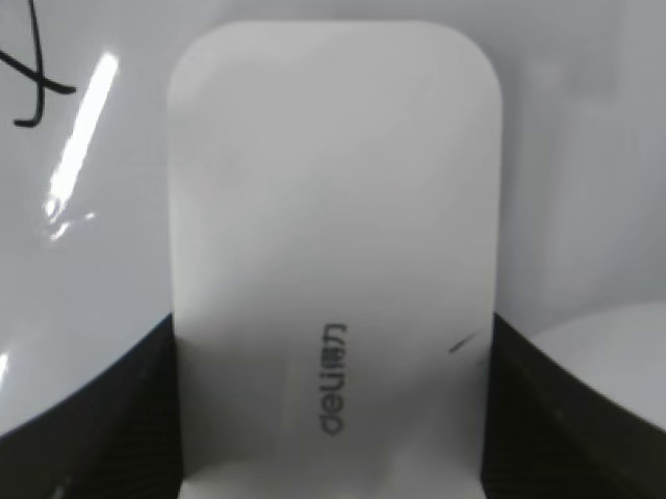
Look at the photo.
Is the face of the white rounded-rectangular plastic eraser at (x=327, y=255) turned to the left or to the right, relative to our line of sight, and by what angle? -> 1 deg to the left
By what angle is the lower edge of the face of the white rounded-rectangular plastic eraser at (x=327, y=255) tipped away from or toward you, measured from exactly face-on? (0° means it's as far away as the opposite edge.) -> 11 deg away from me
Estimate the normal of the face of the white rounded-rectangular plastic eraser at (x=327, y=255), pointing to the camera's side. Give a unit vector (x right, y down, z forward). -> [0.00, 0.17, -0.99]
